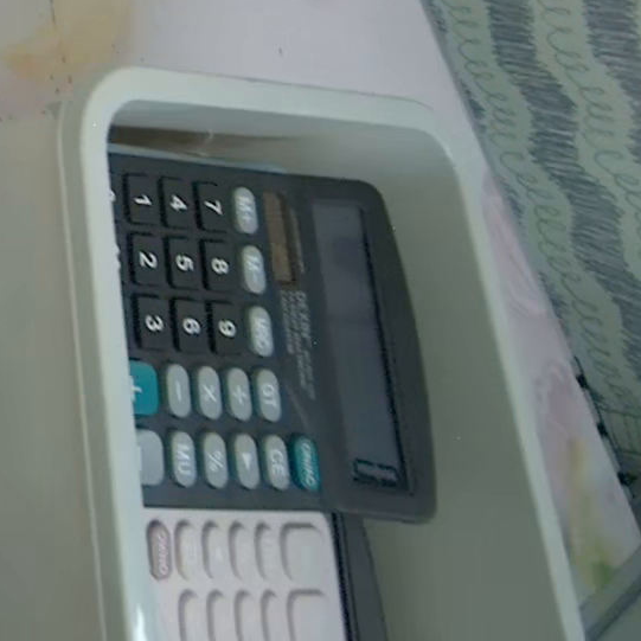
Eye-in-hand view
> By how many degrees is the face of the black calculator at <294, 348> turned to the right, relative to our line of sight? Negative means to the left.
48
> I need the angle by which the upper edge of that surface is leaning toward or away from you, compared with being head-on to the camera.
Toward by 5 degrees.
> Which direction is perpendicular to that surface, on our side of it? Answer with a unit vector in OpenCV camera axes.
(0.76, 0.04, -0.65)
